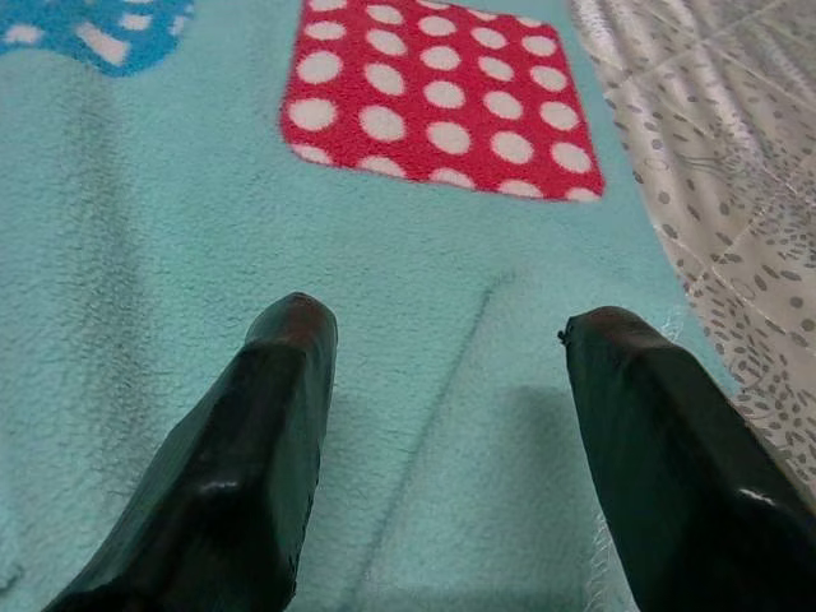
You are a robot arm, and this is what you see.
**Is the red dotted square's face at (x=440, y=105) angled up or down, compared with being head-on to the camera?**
up

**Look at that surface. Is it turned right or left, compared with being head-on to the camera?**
right

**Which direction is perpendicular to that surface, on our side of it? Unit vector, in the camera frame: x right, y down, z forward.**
(0.24, -0.56, -0.79)

